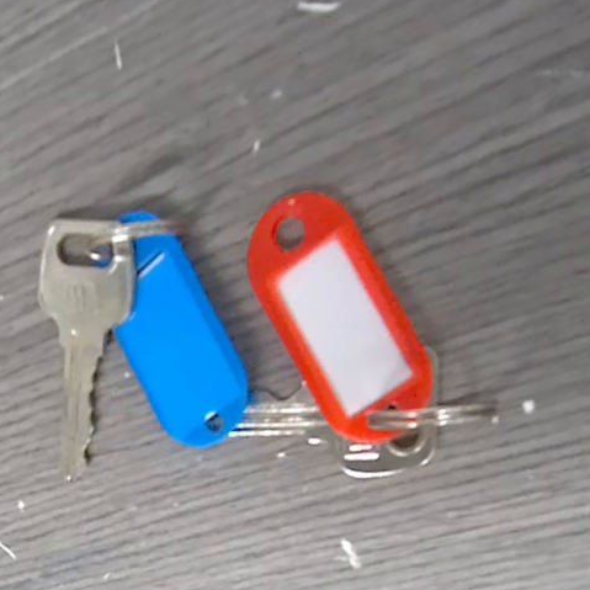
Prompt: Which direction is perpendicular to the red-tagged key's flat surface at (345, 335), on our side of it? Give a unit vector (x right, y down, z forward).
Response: (-0.19, -0.06, -0.98)

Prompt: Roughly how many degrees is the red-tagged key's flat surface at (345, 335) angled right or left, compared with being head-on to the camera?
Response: 8° left

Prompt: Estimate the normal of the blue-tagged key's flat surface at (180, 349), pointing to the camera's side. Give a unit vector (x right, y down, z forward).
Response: (-0.23, -0.05, -0.97)

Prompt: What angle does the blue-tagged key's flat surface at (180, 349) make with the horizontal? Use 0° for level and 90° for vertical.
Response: 1°

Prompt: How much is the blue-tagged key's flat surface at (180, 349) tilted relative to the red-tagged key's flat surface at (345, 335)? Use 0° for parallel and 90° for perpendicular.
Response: 2°

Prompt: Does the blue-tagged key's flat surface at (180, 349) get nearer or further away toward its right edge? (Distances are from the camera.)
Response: nearer

